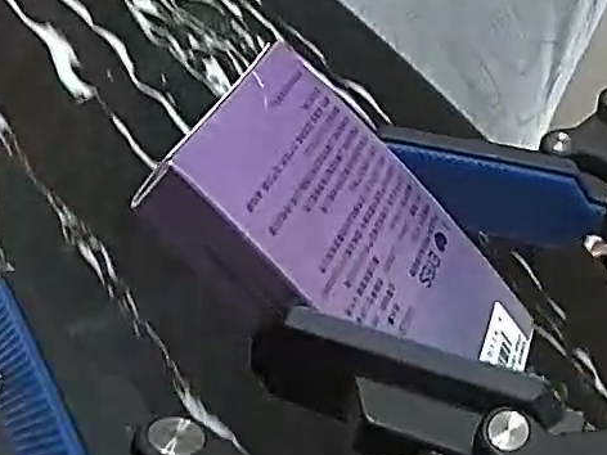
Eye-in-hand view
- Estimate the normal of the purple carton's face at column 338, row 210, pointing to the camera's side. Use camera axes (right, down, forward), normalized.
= [0.60, -0.44, -0.67]
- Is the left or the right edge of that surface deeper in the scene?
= The right edge.
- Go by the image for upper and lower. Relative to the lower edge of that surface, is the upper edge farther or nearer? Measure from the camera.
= Farther.
